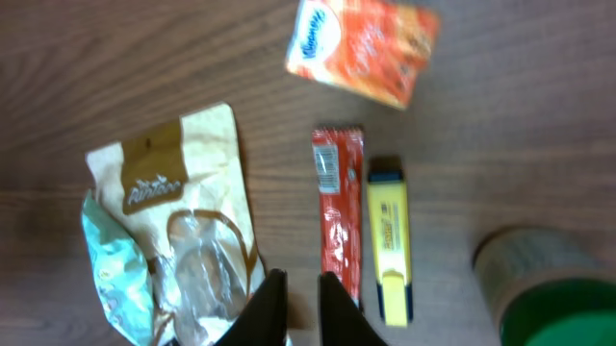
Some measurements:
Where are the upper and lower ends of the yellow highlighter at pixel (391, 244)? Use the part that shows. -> (385, 171) and (398, 326)
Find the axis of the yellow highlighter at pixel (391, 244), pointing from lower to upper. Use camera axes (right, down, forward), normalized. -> [-0.14, -0.96, -0.22]
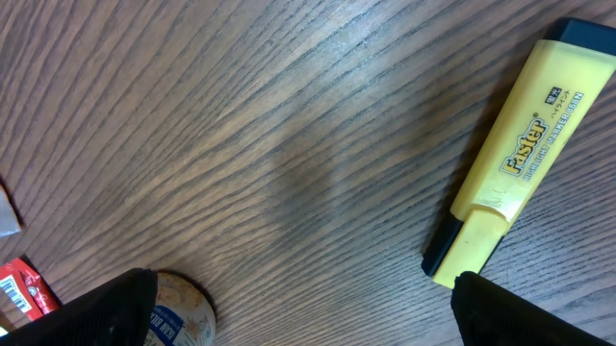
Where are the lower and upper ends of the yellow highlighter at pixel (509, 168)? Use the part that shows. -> (441, 285) and (596, 21)
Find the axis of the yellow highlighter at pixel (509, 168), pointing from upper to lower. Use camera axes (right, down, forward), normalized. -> [-0.27, 0.88, 0.38]
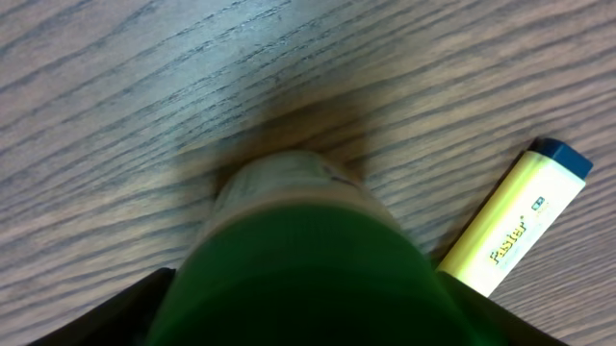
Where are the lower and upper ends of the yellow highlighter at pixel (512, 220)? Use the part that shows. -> (460, 287) and (571, 146)
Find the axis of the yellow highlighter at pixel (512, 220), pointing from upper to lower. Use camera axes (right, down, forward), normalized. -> [-0.51, 0.84, 0.20]
